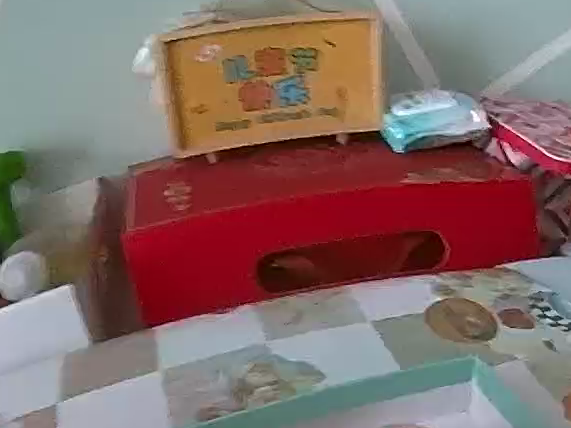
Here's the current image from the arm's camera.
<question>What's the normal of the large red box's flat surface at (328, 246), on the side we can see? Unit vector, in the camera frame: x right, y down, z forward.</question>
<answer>(0.16, -0.07, -0.98)</answer>
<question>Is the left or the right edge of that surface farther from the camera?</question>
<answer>right</answer>
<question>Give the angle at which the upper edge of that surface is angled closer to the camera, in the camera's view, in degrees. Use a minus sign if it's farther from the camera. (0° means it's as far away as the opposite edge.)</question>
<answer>-1</answer>
